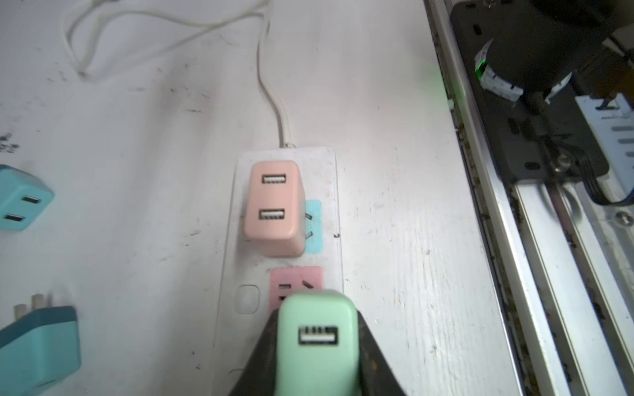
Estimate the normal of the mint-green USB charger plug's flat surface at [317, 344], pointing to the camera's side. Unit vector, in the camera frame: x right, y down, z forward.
(0.01, -0.31, -0.95)
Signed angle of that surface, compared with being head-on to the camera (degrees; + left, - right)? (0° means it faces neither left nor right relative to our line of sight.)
0
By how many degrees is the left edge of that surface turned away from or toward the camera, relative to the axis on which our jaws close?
0°.
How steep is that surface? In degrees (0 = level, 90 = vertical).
6°.
